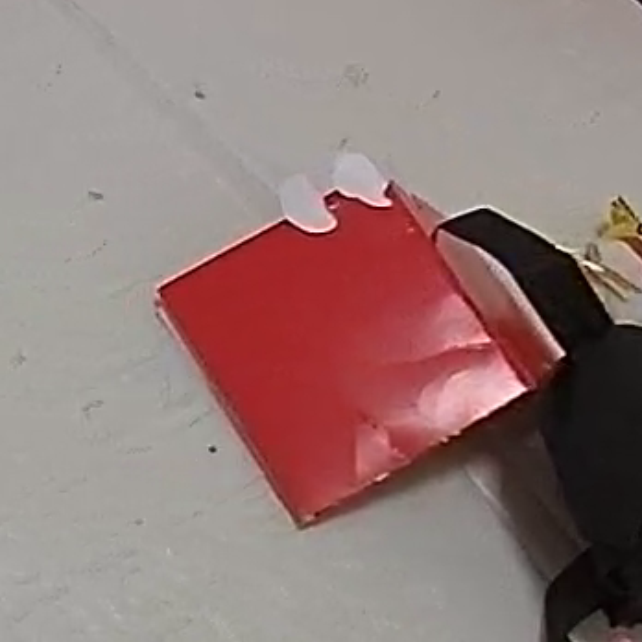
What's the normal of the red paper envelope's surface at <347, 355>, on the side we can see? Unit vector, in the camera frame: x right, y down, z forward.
x=0.02, y=-0.41, z=-0.91
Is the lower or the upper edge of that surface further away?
Upper
